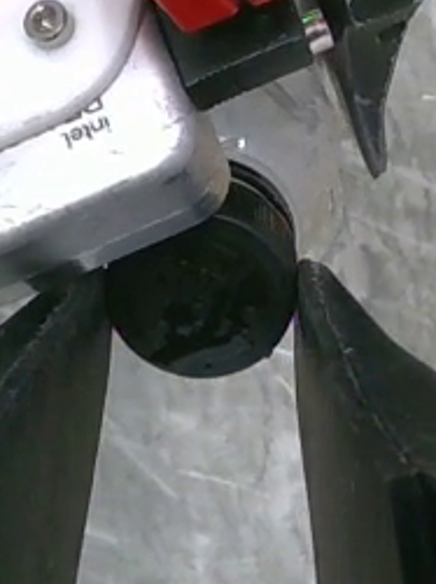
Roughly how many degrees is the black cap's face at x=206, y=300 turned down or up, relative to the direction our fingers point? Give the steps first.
Normal (right, down, forward): (-0.03, 0.47, -0.88)
Fingers: (0.02, -0.84, 0.53)
Result: 30 degrees up.
